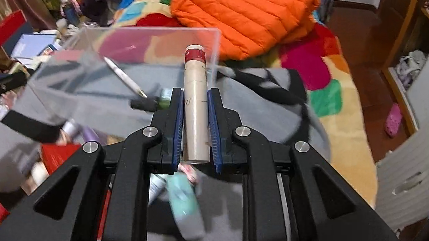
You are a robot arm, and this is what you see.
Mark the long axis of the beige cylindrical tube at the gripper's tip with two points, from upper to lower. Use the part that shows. x=196, y=44 and x=196, y=163
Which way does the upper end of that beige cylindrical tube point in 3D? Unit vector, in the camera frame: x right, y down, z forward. (-0.06, -0.90, 0.42)
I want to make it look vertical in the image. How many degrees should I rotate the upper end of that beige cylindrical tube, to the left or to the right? 0 degrees
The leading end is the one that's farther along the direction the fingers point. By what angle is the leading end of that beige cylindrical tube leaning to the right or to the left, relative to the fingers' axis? 1 degree right
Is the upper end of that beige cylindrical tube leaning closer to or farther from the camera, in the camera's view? Farther
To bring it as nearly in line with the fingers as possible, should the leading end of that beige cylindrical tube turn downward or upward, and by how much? Turn it 28 degrees down
